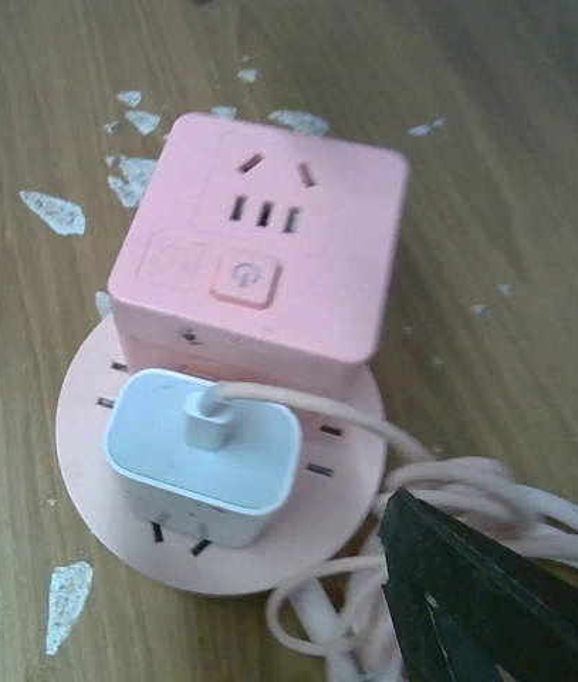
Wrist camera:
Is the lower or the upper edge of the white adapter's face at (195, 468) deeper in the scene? Upper
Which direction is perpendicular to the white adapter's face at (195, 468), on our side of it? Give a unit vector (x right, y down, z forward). [0.16, -0.44, -0.88]
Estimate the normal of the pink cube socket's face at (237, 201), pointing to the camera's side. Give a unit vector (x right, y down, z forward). [0.15, -0.42, -0.89]
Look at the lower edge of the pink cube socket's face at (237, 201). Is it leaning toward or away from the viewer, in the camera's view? Toward
